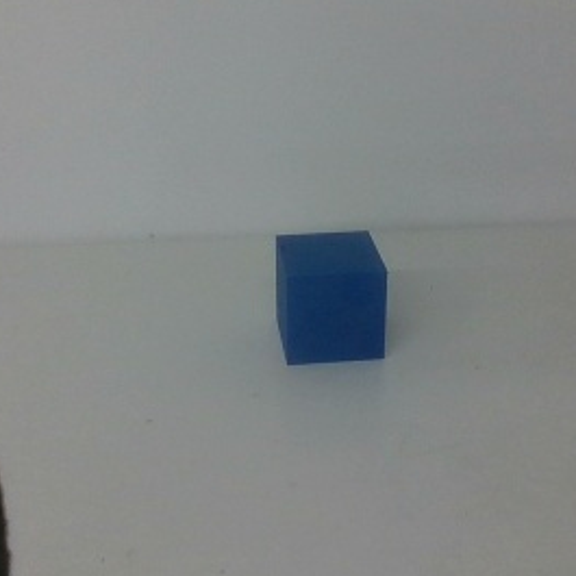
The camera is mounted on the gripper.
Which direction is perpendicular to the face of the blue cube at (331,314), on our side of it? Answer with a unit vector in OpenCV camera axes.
(0.08, 0.54, -0.84)
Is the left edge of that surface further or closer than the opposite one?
closer
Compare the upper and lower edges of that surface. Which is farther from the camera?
lower
